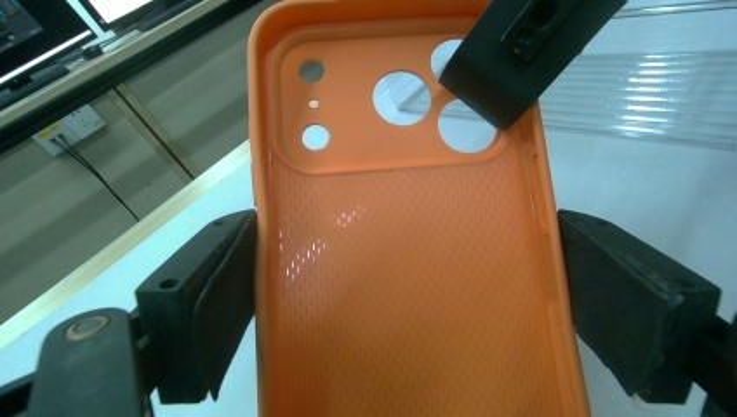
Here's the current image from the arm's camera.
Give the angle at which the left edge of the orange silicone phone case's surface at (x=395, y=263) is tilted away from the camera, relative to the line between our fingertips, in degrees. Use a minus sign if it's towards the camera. 0
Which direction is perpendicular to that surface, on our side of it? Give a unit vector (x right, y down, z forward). (0.01, -0.20, -0.98)
